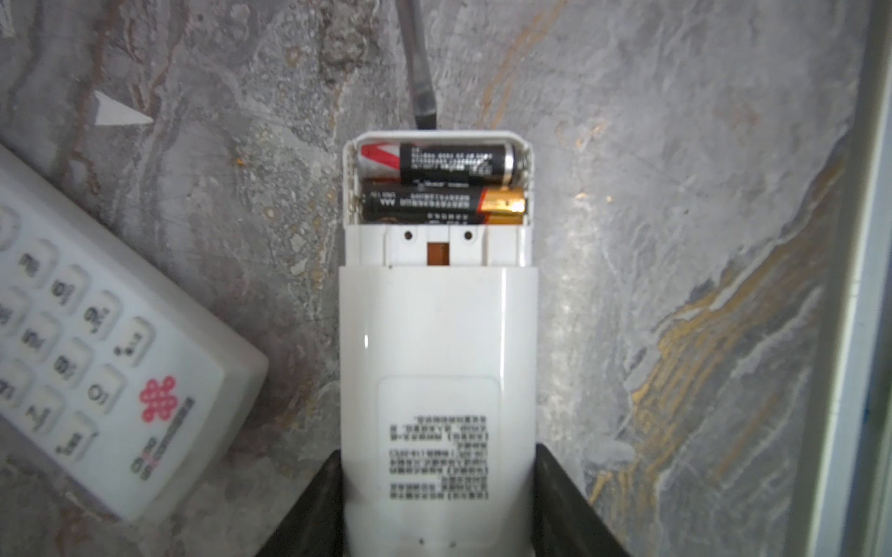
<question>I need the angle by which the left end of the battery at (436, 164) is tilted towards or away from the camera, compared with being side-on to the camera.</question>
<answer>1 deg towards</answer>
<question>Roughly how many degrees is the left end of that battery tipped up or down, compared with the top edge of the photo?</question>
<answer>2 deg up</answer>
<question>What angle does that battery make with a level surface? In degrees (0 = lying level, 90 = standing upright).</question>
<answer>4 deg</answer>
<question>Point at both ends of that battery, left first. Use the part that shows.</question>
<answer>(357, 162) and (514, 167)</answer>
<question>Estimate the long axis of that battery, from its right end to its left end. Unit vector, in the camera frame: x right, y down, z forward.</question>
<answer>x=-1.00, y=-0.02, z=-0.06</answer>
